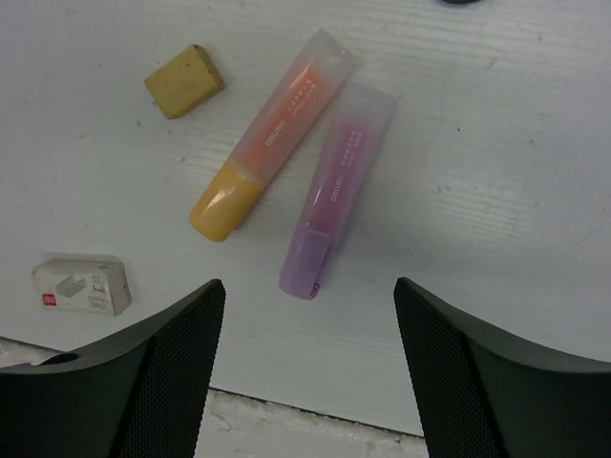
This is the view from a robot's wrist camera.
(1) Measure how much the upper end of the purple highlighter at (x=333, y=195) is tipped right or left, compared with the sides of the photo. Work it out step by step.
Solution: Ends: upper (x=374, y=89); lower (x=294, y=295)
Result: 21° right
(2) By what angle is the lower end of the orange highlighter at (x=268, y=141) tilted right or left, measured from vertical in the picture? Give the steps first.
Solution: Ends: lower (x=204, y=236); upper (x=336, y=40)
Result: 34° left
